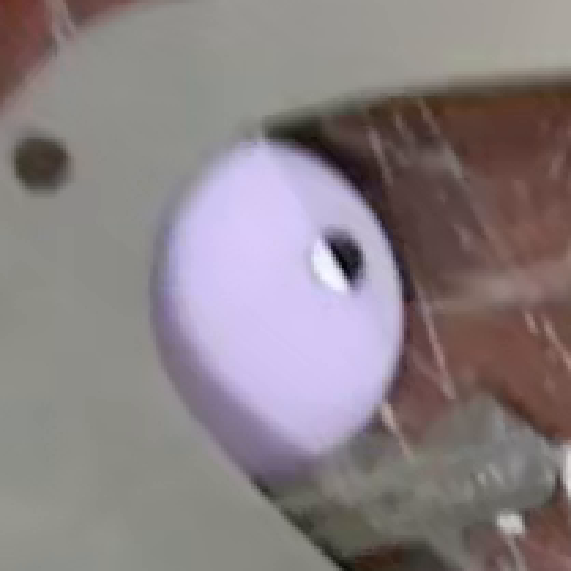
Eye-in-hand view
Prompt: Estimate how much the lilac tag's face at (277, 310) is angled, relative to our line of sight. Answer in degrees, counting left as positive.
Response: -3

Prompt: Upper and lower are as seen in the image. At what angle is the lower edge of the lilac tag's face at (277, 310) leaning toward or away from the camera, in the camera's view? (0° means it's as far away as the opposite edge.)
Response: 7 degrees toward.

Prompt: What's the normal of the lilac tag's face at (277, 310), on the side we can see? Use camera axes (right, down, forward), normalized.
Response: (0.05, -0.14, -0.99)

